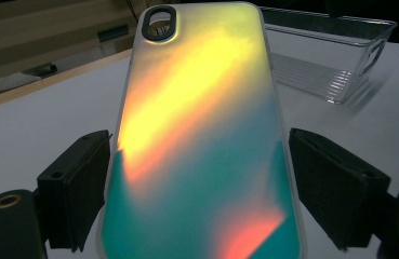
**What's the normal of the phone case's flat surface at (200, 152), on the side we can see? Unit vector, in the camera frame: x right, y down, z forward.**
[0.01, -0.43, -0.90]

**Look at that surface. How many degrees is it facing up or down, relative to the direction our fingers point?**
Up by 43°

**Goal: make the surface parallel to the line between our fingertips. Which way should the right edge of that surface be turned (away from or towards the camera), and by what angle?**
Turn it away from the camera by 5°

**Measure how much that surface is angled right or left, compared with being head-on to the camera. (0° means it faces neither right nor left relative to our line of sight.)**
Right by 1°

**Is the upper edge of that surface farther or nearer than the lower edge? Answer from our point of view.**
Farther

